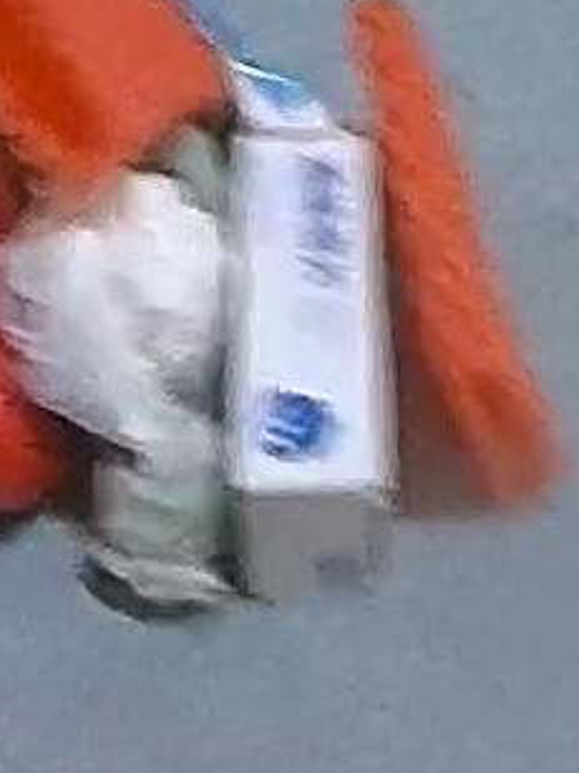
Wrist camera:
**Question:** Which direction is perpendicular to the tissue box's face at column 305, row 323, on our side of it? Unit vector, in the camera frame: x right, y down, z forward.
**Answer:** x=-0.01, y=-0.55, z=-0.83

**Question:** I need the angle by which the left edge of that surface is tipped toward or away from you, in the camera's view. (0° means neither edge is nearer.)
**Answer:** 0 deg

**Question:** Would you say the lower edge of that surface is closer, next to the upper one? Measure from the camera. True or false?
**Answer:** true

